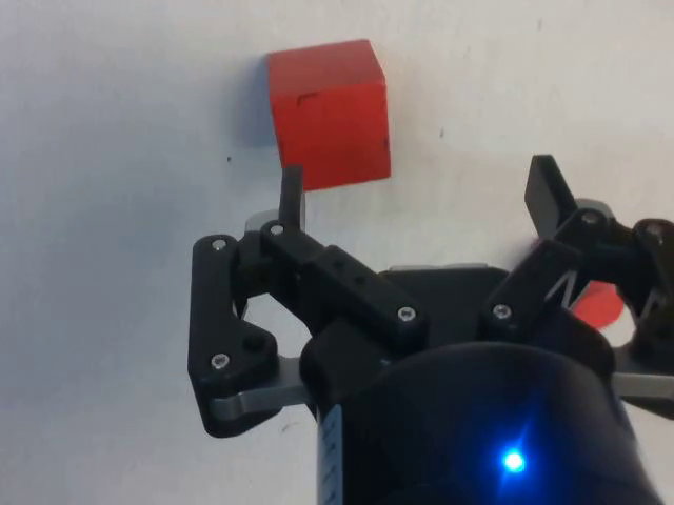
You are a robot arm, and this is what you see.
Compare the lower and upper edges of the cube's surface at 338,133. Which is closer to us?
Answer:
The upper edge.
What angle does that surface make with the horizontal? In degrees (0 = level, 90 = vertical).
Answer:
3°.
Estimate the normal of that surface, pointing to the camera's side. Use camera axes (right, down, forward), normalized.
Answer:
(0.08, 0.61, -0.79)
